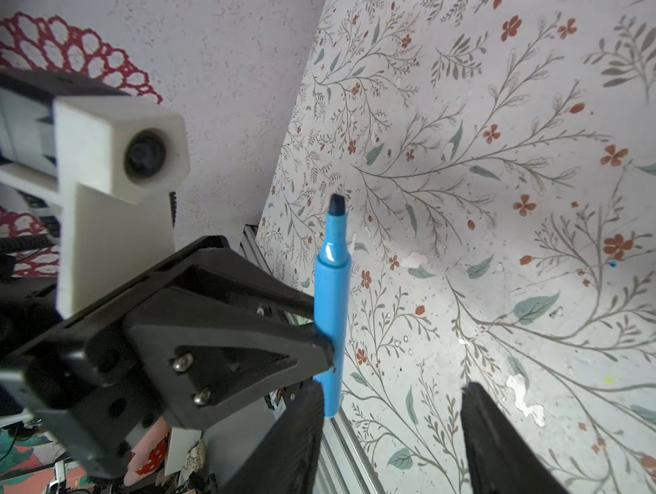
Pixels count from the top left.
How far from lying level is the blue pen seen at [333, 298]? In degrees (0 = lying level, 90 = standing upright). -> 20 deg
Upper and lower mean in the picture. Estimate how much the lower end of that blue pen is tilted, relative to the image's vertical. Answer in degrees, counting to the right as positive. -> 0
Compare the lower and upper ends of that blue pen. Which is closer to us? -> Upper
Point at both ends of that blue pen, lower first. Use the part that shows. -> [333, 417] and [333, 194]
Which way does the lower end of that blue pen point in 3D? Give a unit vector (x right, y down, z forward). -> (0.01, 0.88, 0.47)
